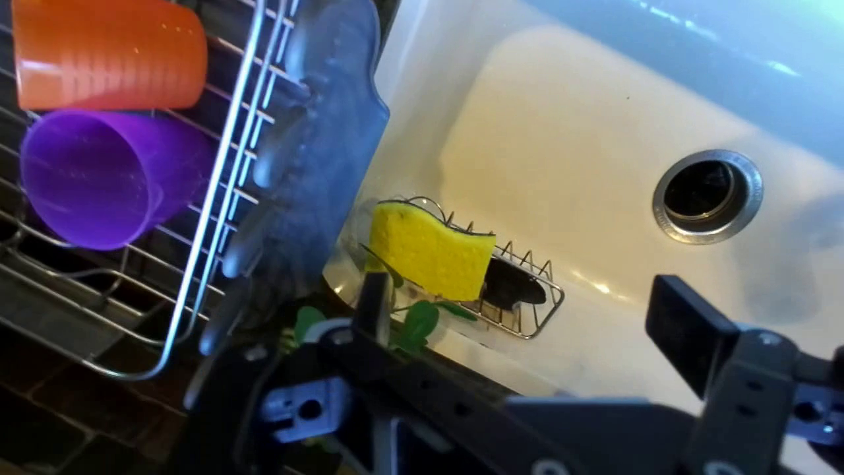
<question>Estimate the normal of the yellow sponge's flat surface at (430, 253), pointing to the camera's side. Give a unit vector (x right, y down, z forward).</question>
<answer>[-0.18, 0.41, -0.89]</answer>
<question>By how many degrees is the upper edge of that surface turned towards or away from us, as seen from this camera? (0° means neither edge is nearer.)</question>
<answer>towards by 26 degrees</answer>
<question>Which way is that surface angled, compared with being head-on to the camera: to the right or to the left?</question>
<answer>left</answer>
